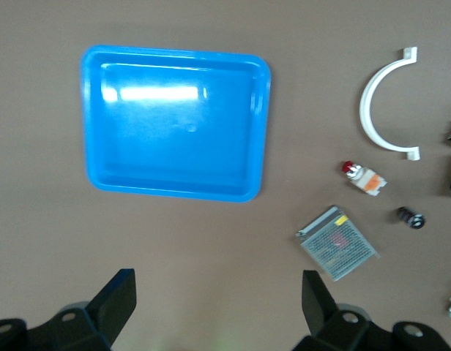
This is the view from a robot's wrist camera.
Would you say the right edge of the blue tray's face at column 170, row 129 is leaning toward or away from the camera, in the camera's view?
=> Toward the camera
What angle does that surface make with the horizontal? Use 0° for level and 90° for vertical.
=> 0°
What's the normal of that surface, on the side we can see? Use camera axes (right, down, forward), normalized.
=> (-0.08, 0.22, -0.97)
